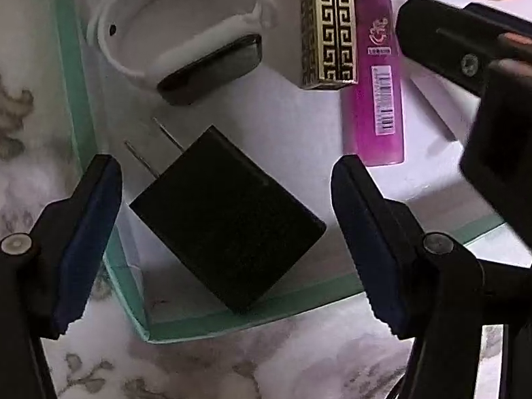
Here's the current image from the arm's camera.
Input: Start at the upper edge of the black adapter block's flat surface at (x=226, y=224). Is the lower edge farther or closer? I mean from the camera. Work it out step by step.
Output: Normal (right, down, forward): [0.15, 0.10, -0.98]
Result: farther
